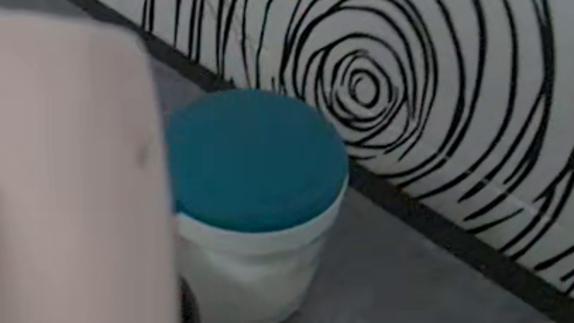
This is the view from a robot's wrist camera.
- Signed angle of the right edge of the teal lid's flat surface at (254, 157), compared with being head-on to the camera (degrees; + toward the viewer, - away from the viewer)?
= -11
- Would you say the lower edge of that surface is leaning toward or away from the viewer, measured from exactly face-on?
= Toward the viewer
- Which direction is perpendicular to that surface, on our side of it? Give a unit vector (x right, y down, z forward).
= [0.16, -0.70, -0.70]
